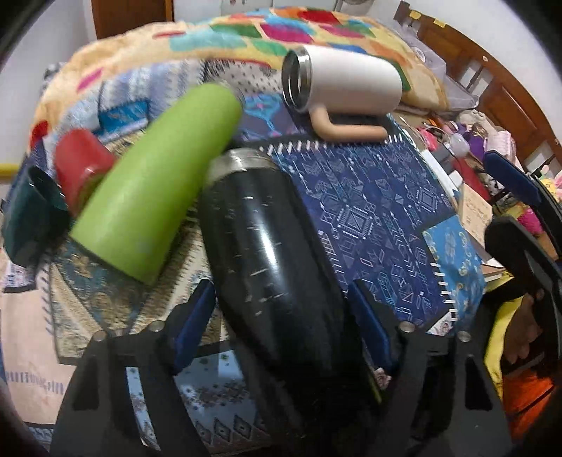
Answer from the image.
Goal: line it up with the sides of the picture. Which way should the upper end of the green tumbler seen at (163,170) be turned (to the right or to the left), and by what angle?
Turn it 34 degrees to the left.
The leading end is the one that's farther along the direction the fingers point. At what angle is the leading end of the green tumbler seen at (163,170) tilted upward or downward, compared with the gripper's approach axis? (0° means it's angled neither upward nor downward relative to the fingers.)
47 degrees upward.
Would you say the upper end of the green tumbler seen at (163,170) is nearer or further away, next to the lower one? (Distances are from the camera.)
Further away.
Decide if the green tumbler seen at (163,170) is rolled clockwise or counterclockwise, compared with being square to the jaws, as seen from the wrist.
Clockwise.
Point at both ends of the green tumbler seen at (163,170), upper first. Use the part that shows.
(232,85) and (112,266)
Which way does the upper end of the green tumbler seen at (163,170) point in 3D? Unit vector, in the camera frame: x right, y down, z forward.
(0.24, -0.86, 0.45)
